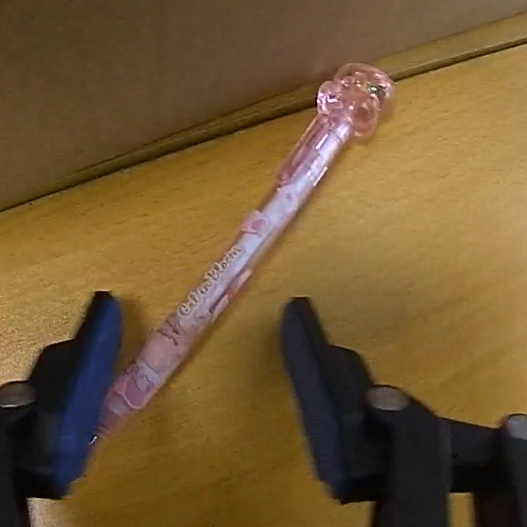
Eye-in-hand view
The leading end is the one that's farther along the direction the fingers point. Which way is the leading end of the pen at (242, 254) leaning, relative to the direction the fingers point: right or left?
Right
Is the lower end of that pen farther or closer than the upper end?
Closer
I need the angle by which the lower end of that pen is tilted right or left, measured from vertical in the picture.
Left by 37°
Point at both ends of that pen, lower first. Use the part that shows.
(97, 434) and (377, 65)
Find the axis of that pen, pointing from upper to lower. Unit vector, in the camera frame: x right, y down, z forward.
x=-0.56, y=0.77, z=-0.31
